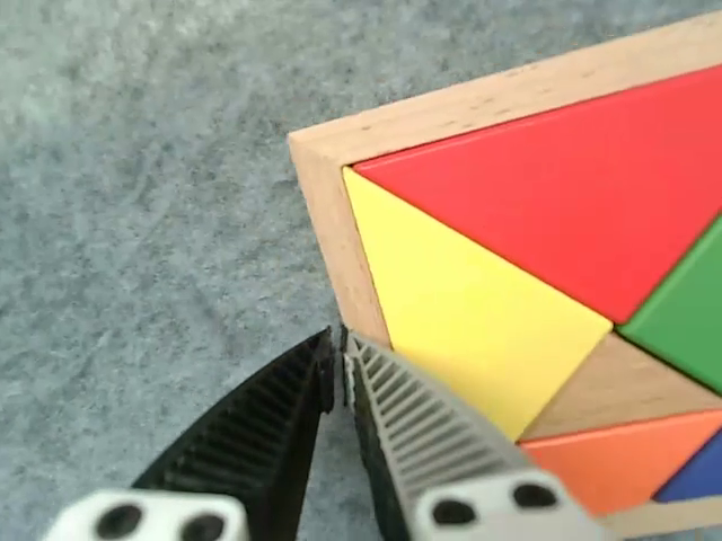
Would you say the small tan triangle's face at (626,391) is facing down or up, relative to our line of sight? down
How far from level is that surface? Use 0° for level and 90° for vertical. 2 degrees
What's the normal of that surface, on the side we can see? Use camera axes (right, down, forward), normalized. x=-0.07, y=0.32, z=-0.94
